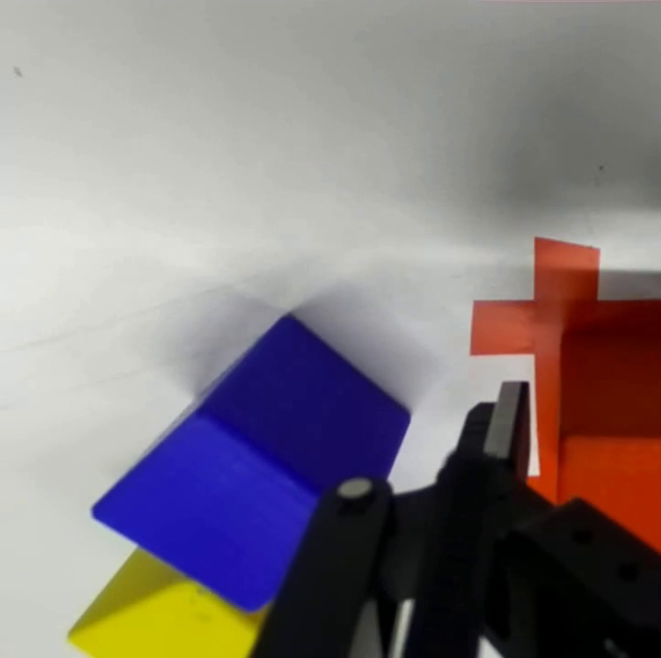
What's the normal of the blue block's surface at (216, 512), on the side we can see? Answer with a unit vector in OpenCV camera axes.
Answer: [-0.30, 0.45, -0.84]
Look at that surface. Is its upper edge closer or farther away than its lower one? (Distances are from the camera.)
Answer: Closer.
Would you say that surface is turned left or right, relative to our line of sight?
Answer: Left.
